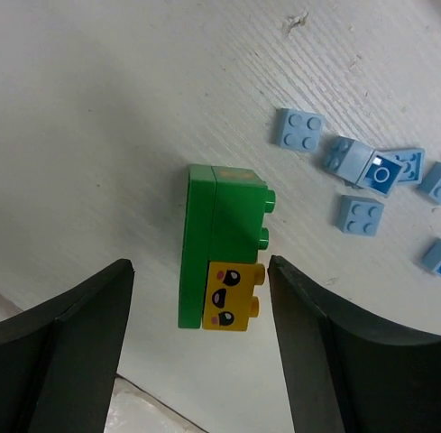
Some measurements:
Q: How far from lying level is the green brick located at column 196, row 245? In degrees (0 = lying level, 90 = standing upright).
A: 1 degree
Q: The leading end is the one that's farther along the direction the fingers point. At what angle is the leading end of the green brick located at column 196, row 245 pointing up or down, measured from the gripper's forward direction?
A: up by 58 degrees
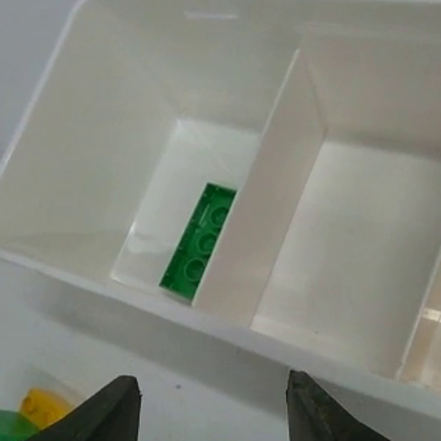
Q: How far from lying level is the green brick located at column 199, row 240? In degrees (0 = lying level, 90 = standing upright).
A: 0 degrees
